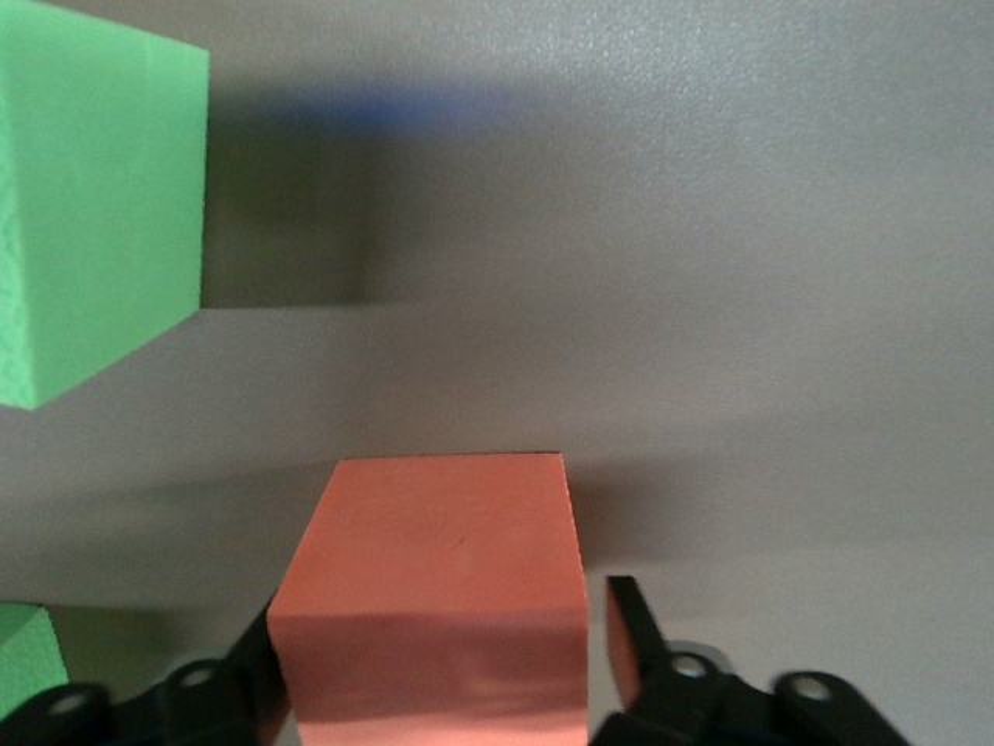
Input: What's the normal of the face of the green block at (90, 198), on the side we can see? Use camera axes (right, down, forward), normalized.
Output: (0.98, 0.20, 0.06)
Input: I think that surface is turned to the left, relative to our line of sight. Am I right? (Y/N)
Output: N
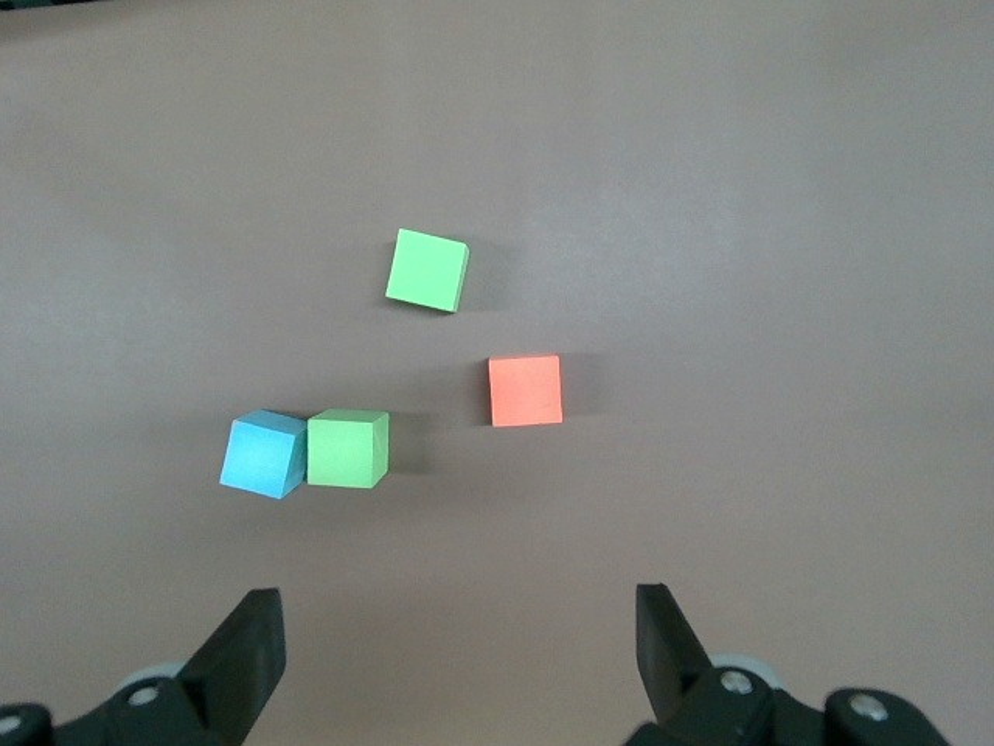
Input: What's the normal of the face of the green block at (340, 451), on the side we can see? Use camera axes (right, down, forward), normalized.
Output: (-0.05, 0.08, -1.00)
